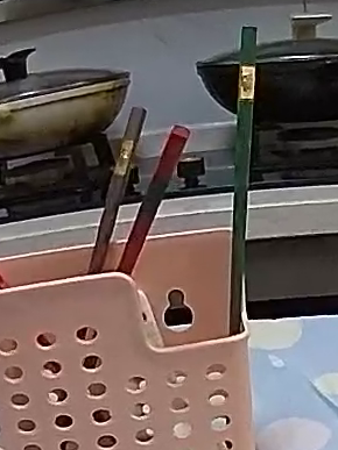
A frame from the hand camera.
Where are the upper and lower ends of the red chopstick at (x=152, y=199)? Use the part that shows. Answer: (x=183, y=126) and (x=123, y=273)
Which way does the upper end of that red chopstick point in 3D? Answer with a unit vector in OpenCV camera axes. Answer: (0.33, -0.80, -0.50)
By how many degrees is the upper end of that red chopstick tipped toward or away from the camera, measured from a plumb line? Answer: toward by 22 degrees
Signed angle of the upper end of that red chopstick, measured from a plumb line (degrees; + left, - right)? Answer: -26
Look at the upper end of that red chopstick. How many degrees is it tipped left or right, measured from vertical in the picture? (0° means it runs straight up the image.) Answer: right by 22 degrees
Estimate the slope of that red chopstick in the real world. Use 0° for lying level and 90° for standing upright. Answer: 58 degrees
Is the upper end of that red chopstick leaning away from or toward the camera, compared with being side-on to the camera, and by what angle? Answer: toward by 29 degrees
